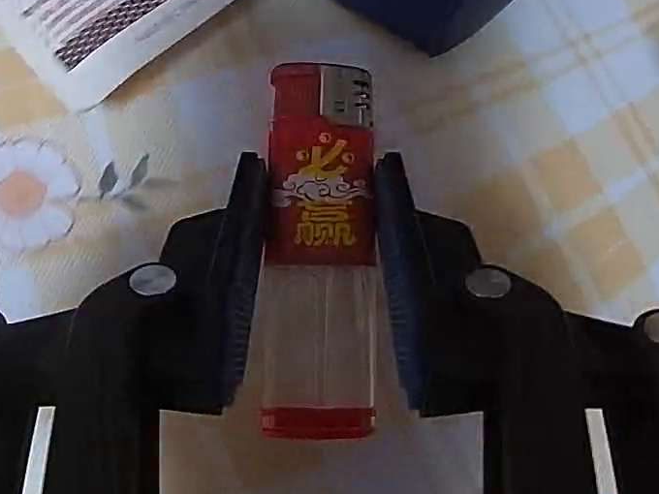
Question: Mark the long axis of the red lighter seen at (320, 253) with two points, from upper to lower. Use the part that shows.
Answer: (328, 64) and (310, 439)

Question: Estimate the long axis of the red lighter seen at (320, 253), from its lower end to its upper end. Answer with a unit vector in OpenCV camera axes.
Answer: x=0.04, y=-0.99, z=0.14

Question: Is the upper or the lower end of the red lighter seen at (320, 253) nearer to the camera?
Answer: Lower.

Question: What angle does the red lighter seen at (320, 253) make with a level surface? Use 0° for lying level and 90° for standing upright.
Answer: 5 deg.

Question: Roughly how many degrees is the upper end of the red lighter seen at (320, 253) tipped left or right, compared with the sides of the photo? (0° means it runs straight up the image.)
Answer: 3 deg right.

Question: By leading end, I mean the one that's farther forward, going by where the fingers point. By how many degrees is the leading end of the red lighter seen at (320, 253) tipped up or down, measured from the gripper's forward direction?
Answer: 44 deg up.

